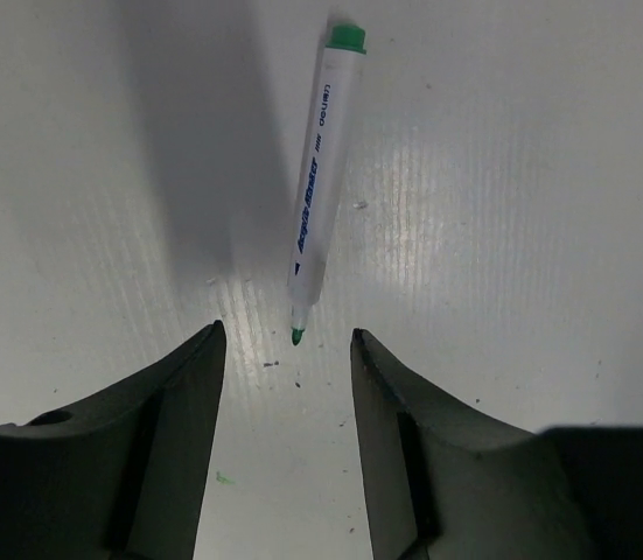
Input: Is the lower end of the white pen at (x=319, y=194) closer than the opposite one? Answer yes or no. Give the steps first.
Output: Ends: lower (x=294, y=344); upper (x=348, y=24)
Axis, upper to lower (right, down, forward): (-0.16, 0.89, 0.43)
Result: No.
